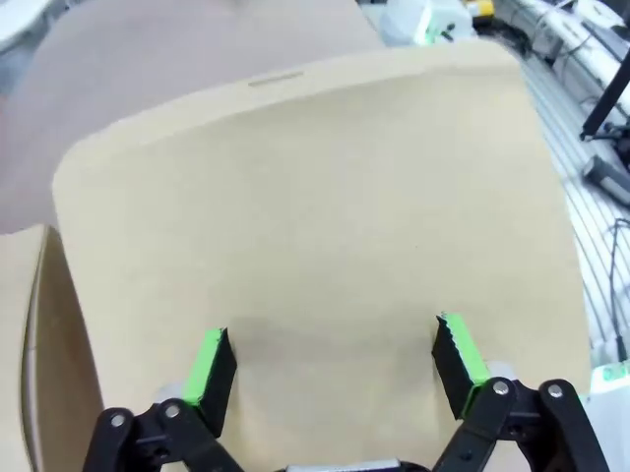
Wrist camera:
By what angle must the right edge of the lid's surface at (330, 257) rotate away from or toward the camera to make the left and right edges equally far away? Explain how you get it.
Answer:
Normal (right, down, forward): x=0.00, y=-0.01, z=-1.00
Result: Turn it toward the camera by 3°.
